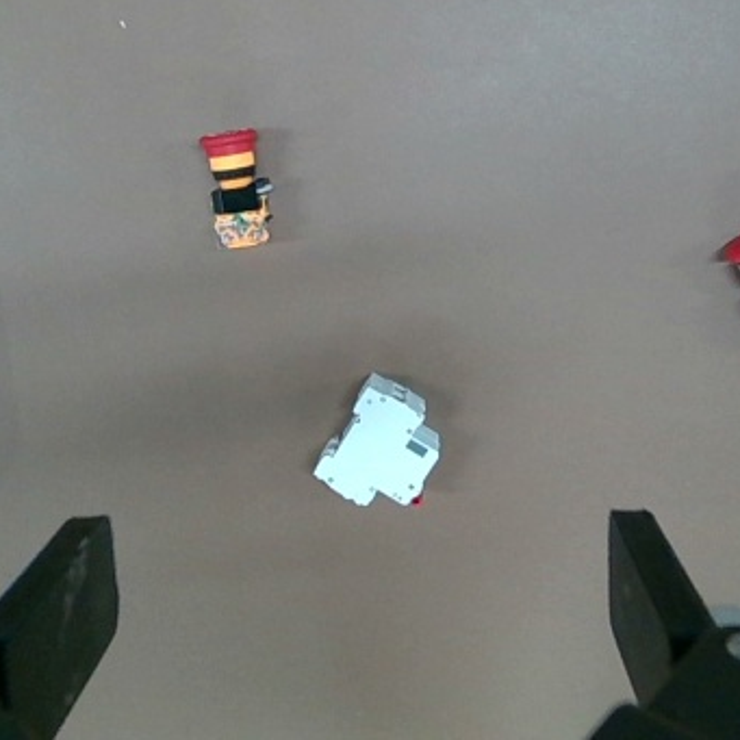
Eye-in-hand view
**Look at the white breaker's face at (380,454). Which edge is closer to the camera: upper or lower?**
upper

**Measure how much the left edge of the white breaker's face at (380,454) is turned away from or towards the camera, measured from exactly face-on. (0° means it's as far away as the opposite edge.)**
away by 5 deg

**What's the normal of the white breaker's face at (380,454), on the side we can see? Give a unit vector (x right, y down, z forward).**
(-0.09, 0.27, -0.96)

